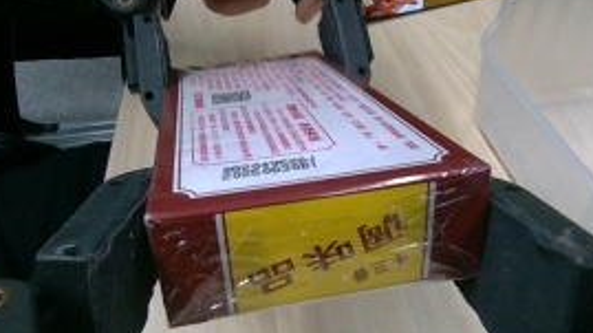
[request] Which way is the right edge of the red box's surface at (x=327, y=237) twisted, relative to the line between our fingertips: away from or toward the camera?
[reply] Away.
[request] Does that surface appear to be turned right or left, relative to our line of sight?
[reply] Right.
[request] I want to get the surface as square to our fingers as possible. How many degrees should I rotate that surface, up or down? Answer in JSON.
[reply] {"turn": "up", "degrees": 3}
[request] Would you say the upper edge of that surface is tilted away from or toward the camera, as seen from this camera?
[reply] Toward.
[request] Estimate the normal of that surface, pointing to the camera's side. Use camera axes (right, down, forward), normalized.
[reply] (0.22, 0.35, -0.91)
